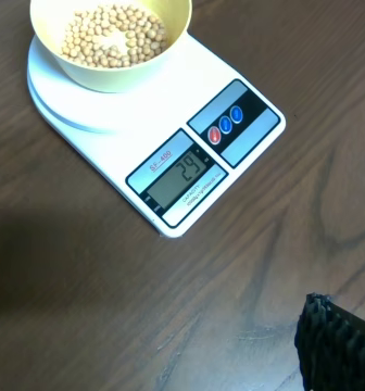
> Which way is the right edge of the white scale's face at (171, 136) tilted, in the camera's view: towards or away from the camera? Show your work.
Normal (right, down, forward): x=0.23, y=-0.26, z=-0.94
Result: Away
